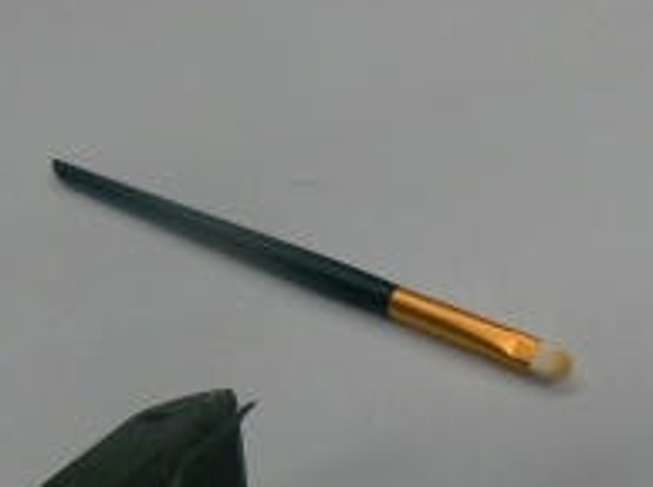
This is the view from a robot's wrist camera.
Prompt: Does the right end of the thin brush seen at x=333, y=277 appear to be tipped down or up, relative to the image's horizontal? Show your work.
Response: Ends: right x=570, y=371; left x=51, y=166
Result: down

